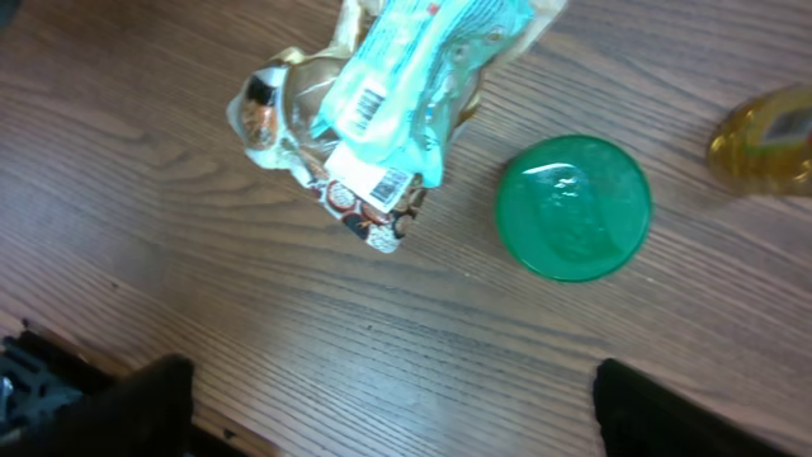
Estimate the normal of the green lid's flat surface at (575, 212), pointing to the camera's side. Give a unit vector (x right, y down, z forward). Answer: (-0.22, 0.16, -0.96)
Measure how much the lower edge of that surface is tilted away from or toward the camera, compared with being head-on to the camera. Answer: 7 degrees away.
